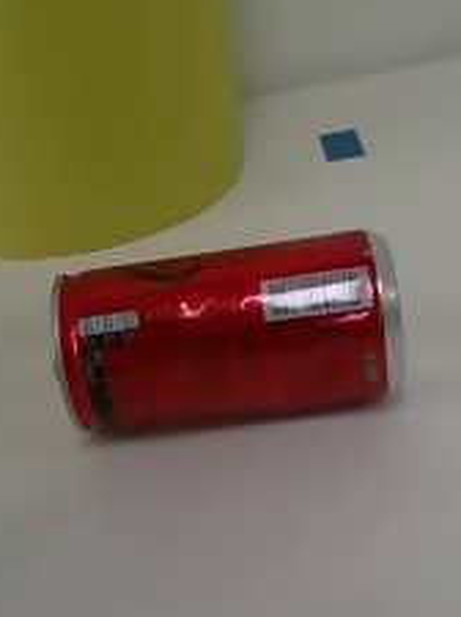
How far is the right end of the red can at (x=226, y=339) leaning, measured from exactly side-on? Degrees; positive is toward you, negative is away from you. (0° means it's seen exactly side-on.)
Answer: 2
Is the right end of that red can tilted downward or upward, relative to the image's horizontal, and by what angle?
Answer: up by 8°
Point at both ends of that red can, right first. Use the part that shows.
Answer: (x=400, y=316) and (x=56, y=362)
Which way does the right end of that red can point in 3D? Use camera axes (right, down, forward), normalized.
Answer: x=0.99, y=-0.14, z=-0.03
